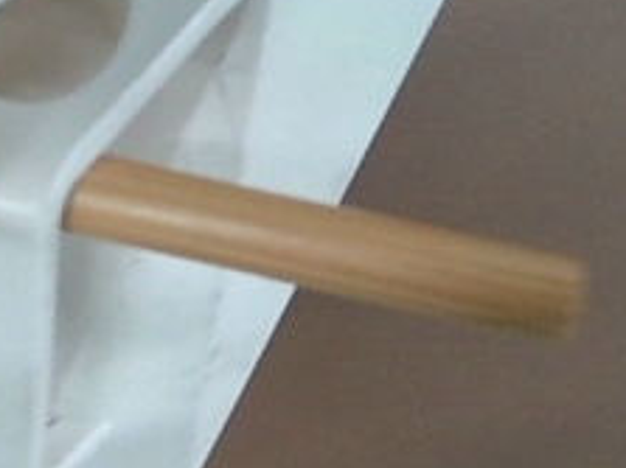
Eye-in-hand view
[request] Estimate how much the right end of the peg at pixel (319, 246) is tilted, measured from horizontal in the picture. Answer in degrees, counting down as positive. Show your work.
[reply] Ends: right (585, 307); left (69, 190)
Result: 13
